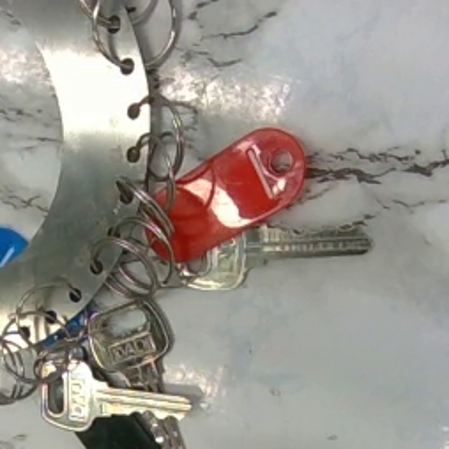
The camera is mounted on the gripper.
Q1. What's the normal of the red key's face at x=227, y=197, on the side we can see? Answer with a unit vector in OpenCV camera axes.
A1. x=-0.25, y=0.07, z=-0.97

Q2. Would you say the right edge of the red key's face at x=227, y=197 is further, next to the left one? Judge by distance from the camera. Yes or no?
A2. No

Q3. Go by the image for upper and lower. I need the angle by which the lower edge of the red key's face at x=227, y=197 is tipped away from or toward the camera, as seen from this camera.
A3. Away by 2 degrees

